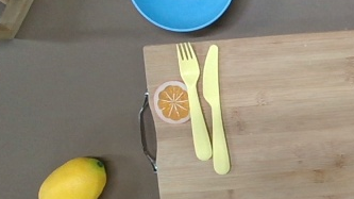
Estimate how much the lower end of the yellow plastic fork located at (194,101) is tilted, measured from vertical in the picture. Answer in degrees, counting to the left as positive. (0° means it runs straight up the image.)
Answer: -10
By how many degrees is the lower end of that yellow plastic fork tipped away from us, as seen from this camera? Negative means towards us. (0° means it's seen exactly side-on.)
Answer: 8
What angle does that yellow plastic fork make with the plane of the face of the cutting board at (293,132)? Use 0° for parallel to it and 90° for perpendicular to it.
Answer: 1°
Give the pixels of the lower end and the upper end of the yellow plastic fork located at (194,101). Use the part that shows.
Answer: (205,160) and (184,43)
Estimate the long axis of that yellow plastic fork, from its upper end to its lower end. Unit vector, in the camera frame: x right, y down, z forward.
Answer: (0.18, 0.98, 0.12)
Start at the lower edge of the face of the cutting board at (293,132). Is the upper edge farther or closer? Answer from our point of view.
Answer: closer
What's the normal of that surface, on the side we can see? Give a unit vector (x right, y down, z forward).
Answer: (-0.30, 0.19, -0.94)
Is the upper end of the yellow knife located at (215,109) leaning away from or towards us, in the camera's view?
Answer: towards
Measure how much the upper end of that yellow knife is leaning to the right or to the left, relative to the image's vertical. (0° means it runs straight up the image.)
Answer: left by 7°
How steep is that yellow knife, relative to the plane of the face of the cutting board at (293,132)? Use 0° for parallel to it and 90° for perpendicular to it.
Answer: 1°
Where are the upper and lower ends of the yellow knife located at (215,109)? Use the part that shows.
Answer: (207,45) and (223,174)
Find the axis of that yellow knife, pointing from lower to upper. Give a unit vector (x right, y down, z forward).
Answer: (-0.14, -0.98, -0.13)
